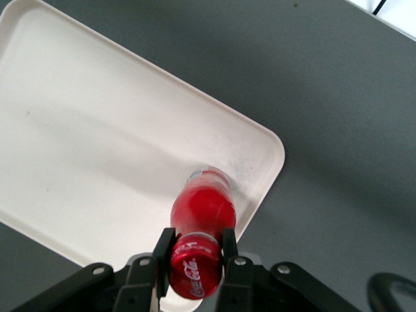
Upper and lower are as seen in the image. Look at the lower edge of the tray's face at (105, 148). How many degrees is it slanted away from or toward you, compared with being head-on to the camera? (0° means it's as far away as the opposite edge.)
3 degrees away from me.
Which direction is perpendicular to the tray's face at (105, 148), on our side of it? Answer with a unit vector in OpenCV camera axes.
(-0.03, 0.07, -1.00)
